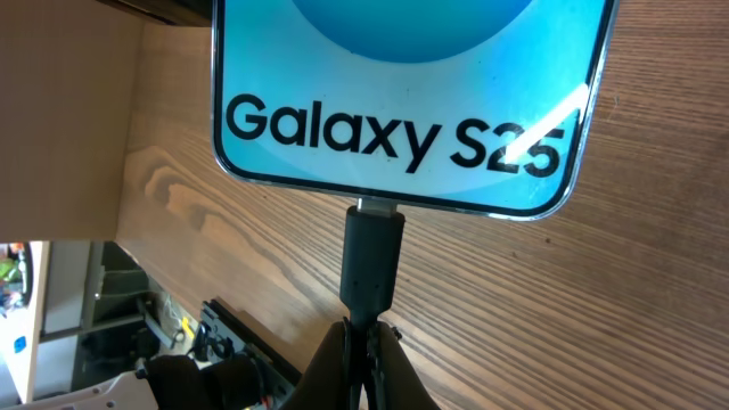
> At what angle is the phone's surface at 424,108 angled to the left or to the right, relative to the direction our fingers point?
8° to the left.
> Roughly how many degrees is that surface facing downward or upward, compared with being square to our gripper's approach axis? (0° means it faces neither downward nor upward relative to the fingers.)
10° upward.
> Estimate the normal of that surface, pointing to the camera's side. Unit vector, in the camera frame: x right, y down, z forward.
(-0.13, 0.26, -0.96)
